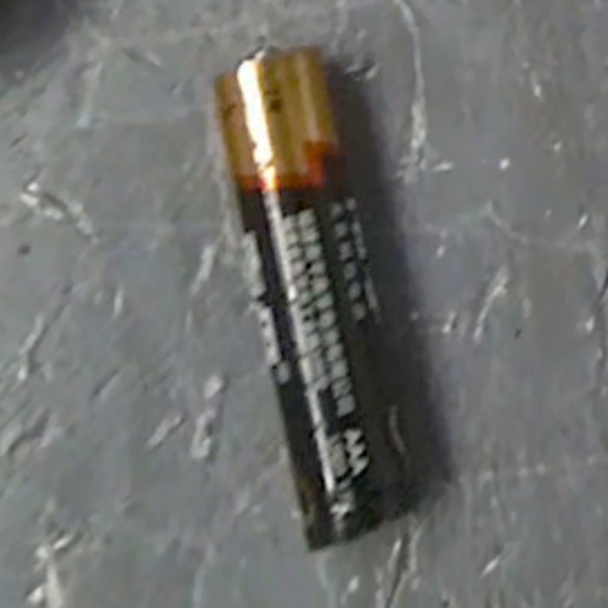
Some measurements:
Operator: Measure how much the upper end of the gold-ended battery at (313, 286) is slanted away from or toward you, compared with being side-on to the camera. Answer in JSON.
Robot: {"direction": "away", "degrees": 4}
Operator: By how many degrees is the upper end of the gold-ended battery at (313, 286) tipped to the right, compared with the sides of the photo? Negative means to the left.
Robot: -12
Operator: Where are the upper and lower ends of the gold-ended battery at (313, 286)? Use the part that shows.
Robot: (263, 54) and (365, 532)
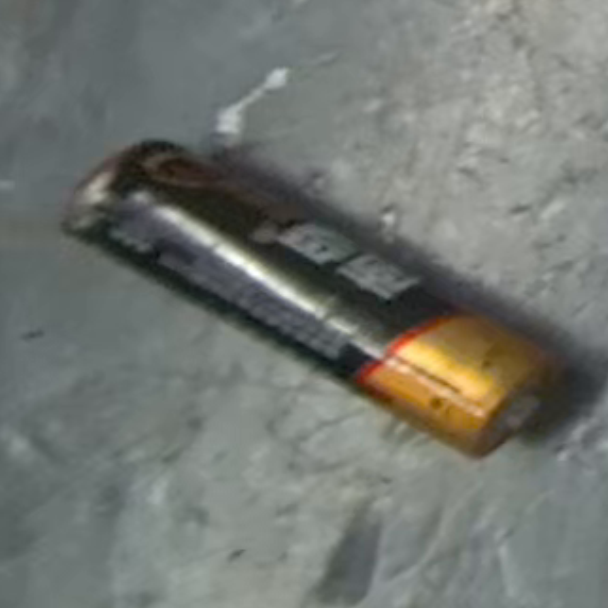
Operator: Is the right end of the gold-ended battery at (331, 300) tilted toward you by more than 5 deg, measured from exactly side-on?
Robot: yes
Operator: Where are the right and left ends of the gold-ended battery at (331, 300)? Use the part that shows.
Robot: (532, 421) and (103, 163)
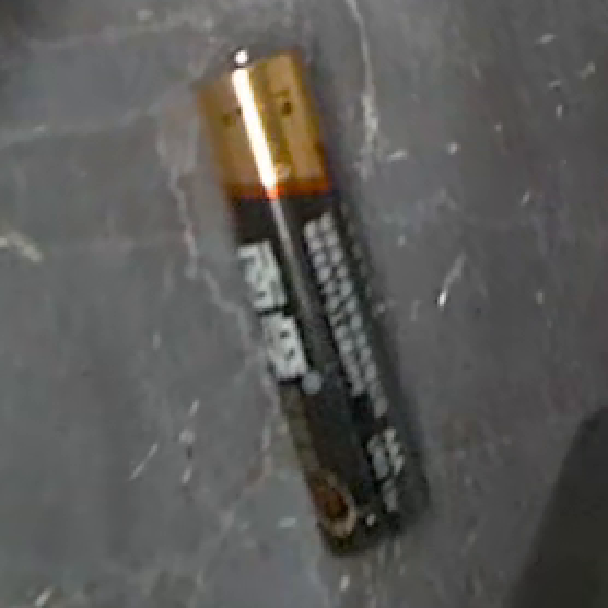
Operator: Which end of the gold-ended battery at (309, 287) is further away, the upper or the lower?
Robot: lower
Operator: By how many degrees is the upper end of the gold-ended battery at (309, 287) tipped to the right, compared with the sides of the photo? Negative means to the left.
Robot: -16
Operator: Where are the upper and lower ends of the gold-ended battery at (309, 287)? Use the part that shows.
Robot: (242, 51) and (381, 540)
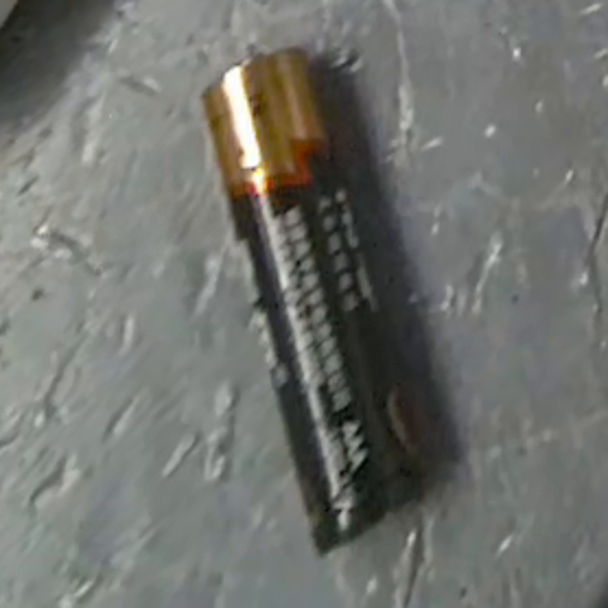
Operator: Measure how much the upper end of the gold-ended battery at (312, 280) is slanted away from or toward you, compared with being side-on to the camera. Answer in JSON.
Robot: {"direction": "away", "degrees": 7}
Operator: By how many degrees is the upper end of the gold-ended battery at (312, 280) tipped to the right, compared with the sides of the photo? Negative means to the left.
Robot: -15
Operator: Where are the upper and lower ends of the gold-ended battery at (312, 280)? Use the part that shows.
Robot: (252, 58) and (377, 520)
